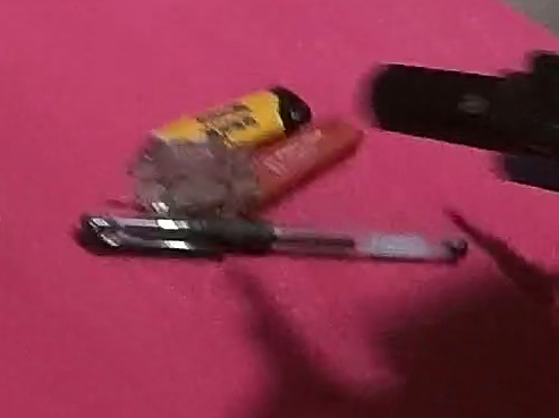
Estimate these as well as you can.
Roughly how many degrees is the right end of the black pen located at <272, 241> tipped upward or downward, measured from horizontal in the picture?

3° downward

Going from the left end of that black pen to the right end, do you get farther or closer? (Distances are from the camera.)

farther

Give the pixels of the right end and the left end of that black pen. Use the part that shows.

<466, 253> and <77, 233>

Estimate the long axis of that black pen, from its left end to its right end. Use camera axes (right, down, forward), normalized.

[0.90, 0.06, 0.44]

